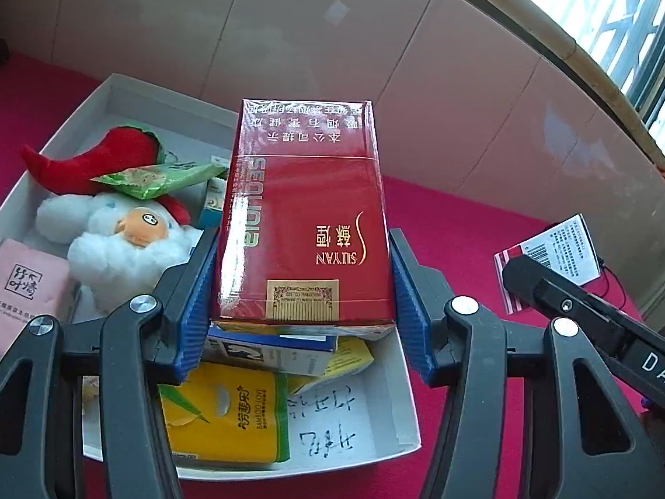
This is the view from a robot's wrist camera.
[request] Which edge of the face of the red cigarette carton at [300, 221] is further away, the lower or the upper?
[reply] Upper
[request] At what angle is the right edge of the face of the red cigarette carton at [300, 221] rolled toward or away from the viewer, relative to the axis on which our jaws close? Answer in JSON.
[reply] {"direction": "toward", "degrees": 2}
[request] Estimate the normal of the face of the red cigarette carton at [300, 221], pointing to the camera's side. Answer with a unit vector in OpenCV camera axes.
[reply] (0.06, -0.35, -0.93)
